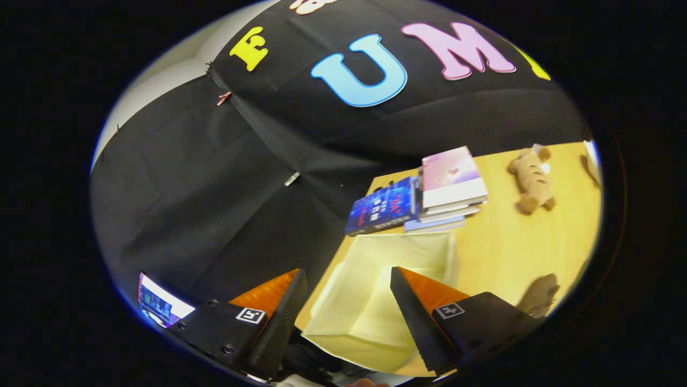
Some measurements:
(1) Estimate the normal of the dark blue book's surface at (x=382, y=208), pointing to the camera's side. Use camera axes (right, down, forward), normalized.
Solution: [-0.70, -0.62, -0.36]
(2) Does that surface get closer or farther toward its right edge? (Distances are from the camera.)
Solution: Closer.
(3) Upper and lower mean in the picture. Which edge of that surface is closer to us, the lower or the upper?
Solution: Lower.
